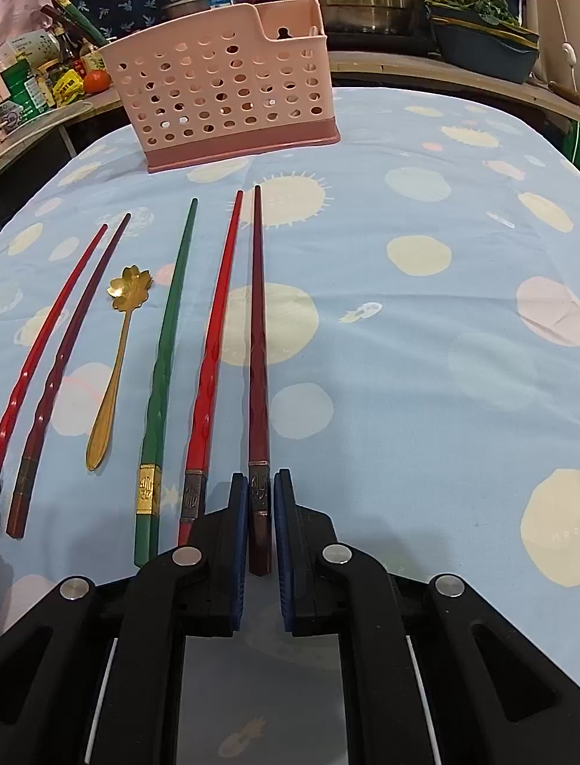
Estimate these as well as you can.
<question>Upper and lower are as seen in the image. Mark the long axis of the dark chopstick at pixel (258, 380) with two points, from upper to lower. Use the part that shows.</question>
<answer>(257, 185) and (261, 576)</answer>
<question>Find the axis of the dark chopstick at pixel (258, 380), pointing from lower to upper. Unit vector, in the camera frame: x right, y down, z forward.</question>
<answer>(-0.05, -0.84, 0.54)</answer>
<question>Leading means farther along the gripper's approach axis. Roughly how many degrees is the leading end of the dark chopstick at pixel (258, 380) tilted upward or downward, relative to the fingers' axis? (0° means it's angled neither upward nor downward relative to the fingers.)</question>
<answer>upward by 45°</answer>
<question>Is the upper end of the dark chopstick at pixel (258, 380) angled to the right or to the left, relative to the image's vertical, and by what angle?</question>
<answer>to the left by 1°</answer>
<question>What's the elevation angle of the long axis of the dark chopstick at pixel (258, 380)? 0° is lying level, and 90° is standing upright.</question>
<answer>1°</answer>
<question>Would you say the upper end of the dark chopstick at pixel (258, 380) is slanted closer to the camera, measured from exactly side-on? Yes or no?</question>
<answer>no</answer>
